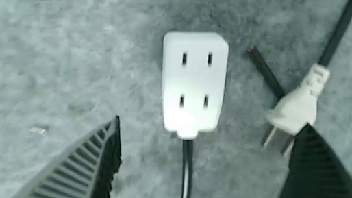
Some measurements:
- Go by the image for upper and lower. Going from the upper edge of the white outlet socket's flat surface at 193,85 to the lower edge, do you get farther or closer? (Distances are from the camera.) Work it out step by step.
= Normal (right, down, forward): (0.06, 0.41, -0.91)
Result: Farther.
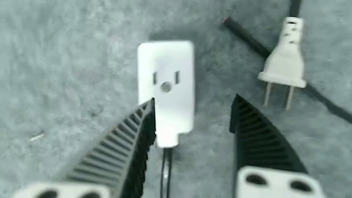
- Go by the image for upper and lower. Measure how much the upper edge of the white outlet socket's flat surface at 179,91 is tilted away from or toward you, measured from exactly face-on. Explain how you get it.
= Normal (right, down, forward): (0.00, 0.34, -0.94)
Result: Toward me by 19 deg.
